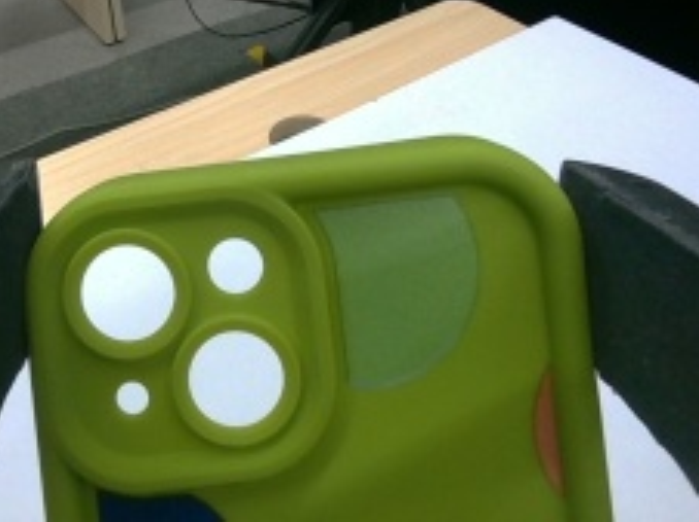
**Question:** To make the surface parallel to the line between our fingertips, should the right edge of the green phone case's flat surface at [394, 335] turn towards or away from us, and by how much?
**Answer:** turn it away from us by 2°

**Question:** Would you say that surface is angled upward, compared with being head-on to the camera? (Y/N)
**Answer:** N

